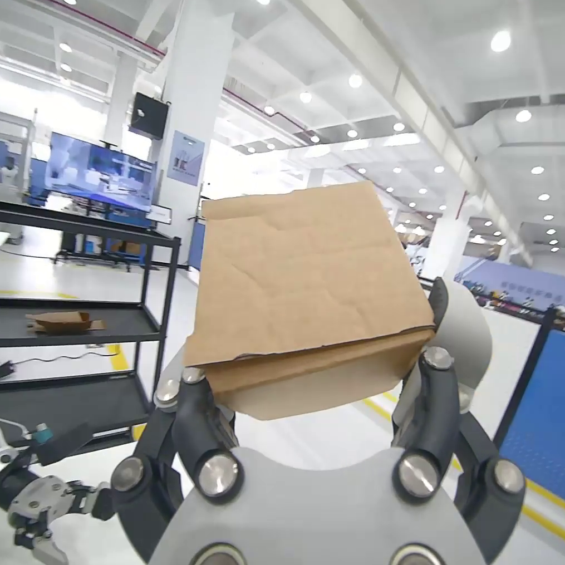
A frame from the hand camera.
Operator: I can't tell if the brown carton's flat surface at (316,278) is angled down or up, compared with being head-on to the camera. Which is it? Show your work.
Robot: Normal (right, down, forward): [-0.14, -0.55, -0.83]
Result: up
